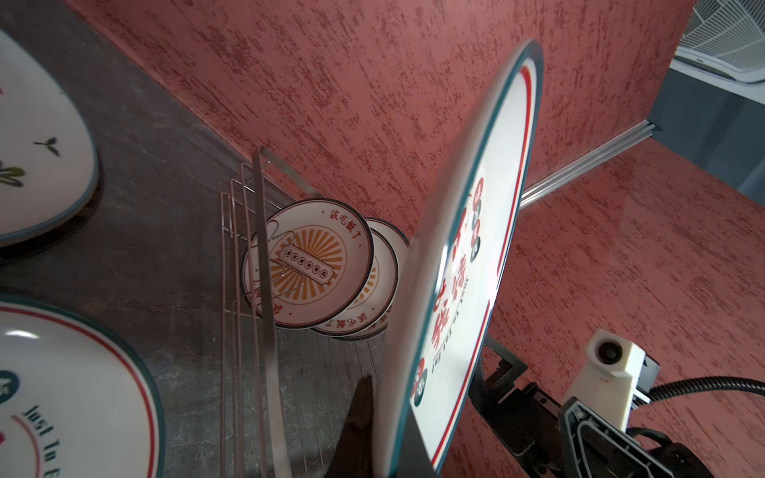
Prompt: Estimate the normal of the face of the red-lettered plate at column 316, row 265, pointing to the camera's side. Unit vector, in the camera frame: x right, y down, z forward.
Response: [-0.10, -0.51, -0.85]

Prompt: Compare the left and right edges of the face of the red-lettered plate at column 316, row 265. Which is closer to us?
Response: The right edge.

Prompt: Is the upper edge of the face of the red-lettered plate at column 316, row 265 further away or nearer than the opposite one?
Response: Further away.

